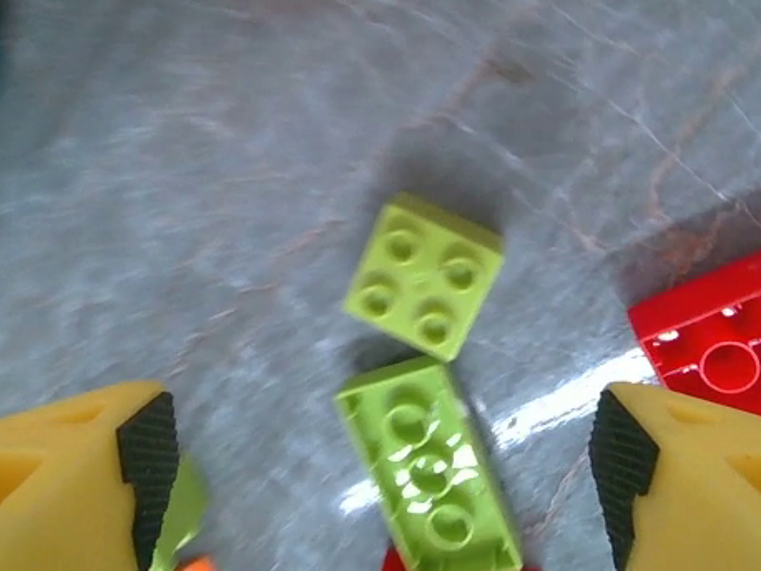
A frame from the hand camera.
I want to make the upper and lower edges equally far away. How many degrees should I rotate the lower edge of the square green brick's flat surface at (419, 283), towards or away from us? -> turn it 17° towards us
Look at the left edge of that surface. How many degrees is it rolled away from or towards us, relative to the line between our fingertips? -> 12° away
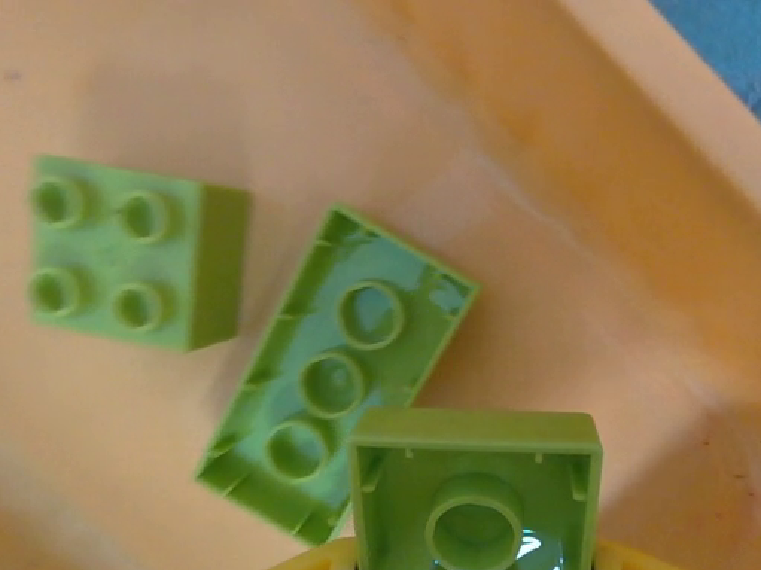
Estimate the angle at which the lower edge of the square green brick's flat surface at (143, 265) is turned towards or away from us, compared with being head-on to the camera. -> 5° away
